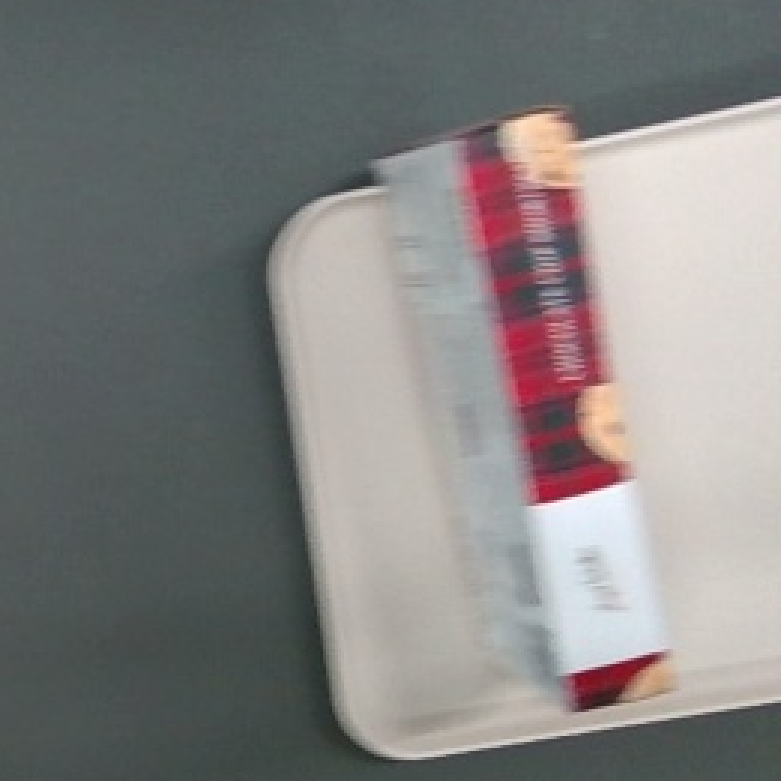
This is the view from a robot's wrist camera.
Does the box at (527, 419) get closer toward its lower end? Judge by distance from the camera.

No

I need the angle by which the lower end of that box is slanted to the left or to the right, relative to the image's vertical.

11° right

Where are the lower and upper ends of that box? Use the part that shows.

(581, 710) and (473, 128)

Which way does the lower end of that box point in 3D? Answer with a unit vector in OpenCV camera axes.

[0.21, 0.96, 0.17]

